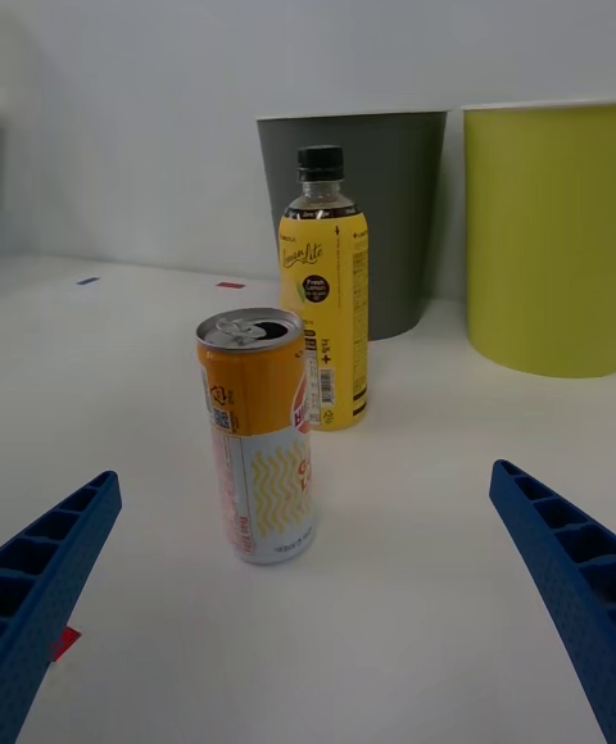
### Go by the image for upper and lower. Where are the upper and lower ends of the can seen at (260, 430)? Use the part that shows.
(249, 308) and (271, 563)

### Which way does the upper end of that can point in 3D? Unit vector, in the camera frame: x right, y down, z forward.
(-0.04, -0.89, -0.44)

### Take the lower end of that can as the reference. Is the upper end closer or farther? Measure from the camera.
closer

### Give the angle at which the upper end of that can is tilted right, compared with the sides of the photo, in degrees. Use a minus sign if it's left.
-5

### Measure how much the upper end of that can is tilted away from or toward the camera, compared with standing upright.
away by 1°

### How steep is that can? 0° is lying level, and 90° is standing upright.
89°

